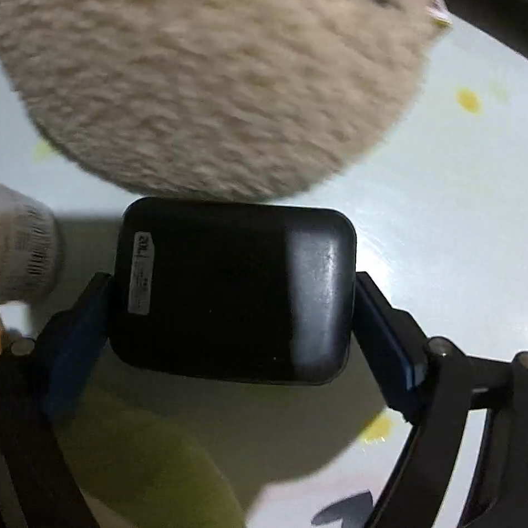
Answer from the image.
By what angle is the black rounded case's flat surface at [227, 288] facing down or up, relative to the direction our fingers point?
31° up

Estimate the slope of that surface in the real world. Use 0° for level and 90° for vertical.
2°

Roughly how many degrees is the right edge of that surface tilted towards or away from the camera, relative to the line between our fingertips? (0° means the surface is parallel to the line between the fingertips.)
7° towards

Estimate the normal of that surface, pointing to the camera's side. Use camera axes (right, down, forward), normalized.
(0.00, -0.04, -1.00)

